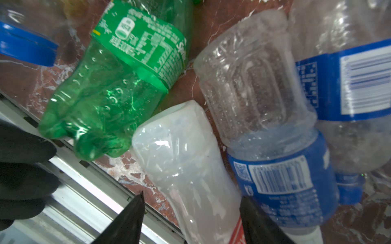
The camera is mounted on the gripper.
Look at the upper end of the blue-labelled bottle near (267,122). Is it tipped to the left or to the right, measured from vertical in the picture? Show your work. Ends: upper (234,25); lower (309,243)
Result: To the left.
